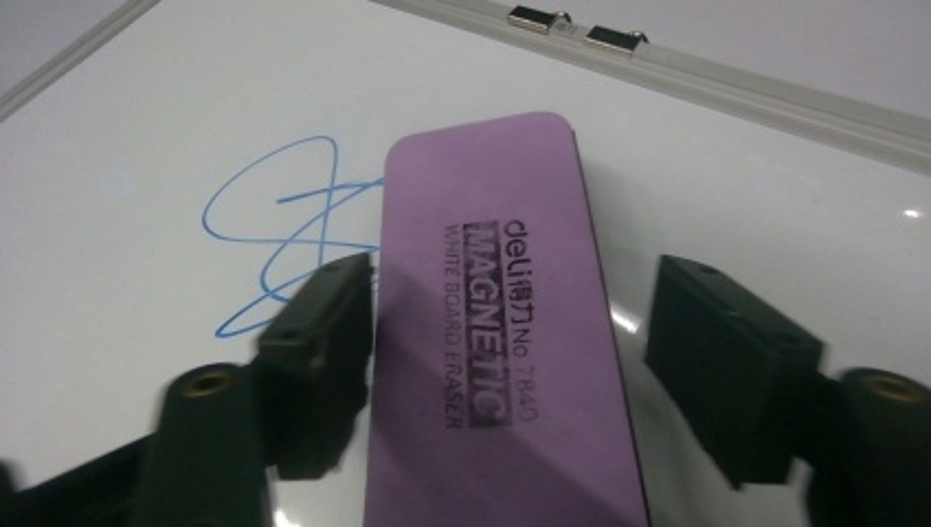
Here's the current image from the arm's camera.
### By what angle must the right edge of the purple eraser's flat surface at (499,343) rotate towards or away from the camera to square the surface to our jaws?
turn it 10 degrees away from the camera

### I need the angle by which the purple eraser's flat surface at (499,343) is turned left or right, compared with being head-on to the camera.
6 degrees left

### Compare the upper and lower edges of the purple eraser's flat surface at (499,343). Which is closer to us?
lower

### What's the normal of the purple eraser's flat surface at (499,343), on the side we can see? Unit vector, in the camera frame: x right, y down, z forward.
[-0.17, -0.42, -0.89]

